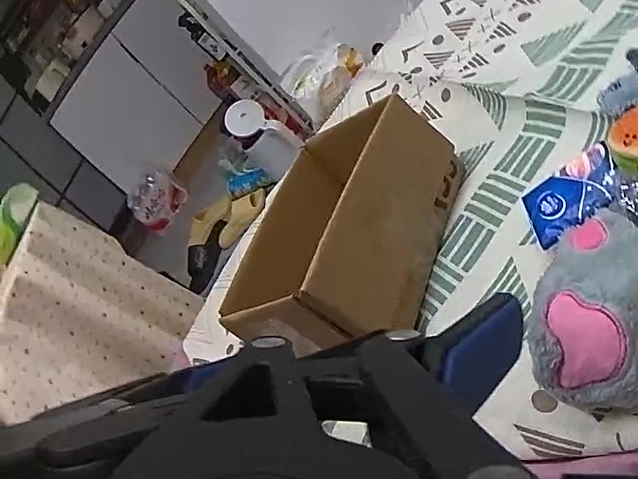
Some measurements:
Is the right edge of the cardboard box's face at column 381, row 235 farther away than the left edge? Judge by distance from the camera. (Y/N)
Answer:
Y
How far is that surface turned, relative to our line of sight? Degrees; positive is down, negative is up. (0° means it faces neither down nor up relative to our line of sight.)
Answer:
-18
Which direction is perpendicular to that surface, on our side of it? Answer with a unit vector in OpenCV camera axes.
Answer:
[0.50, -0.24, -0.83]
